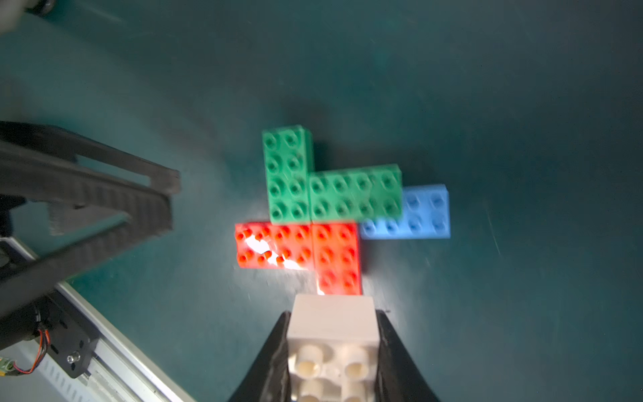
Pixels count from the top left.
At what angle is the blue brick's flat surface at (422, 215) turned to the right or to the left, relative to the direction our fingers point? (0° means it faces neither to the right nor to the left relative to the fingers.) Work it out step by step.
Normal (right, down, forward): [-0.23, 0.11, -0.97]
Fingers: [0.02, -0.45, 0.89]
Result: 13 degrees left.

